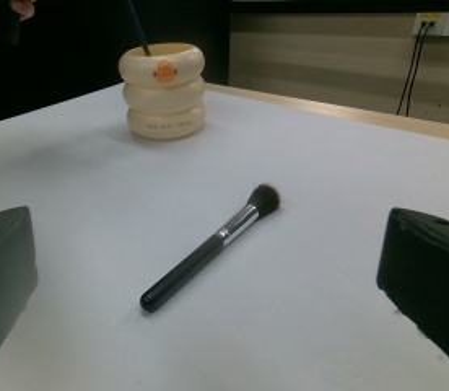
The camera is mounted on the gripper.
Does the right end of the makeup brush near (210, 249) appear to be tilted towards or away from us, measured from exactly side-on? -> Away.
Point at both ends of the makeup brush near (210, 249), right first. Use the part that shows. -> (275, 191) and (143, 308)
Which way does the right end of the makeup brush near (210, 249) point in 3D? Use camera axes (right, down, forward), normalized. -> (0.58, -0.45, 0.68)
